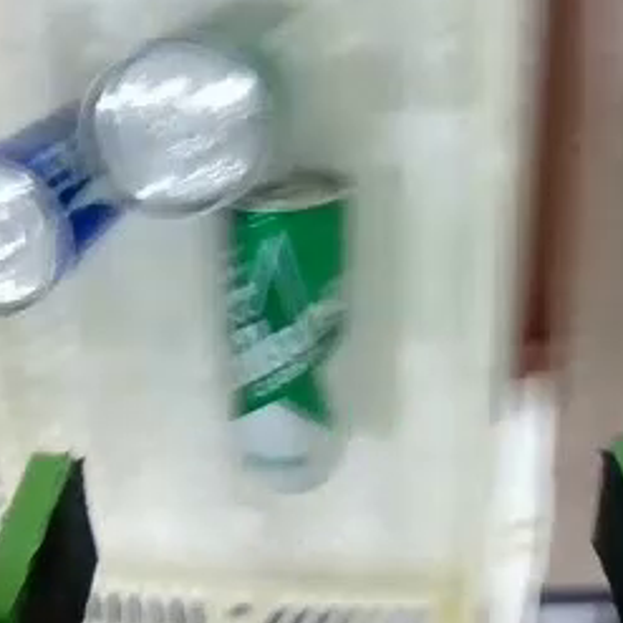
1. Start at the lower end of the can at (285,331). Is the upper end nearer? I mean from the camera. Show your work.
Ends: upper (281,172); lower (290,490)
Axis, lower to upper (right, down, forward): x=-0.01, y=-0.91, z=-0.41
Result: Yes
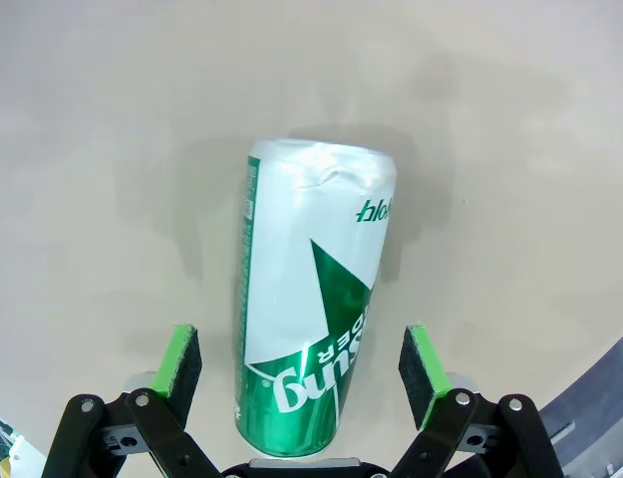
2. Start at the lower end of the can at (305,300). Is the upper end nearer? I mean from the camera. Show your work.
Ends: upper (327,142); lower (282,457)
Axis, lower to upper (right, down, forward): x=0.13, y=-0.95, z=-0.29
Result: Yes
